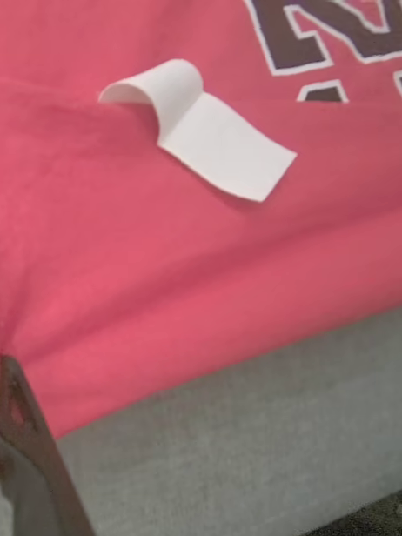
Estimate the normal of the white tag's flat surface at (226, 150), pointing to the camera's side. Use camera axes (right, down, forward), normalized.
(0.47, -0.28, -0.84)
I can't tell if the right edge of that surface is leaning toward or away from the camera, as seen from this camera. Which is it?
away
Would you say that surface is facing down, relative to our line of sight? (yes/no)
no
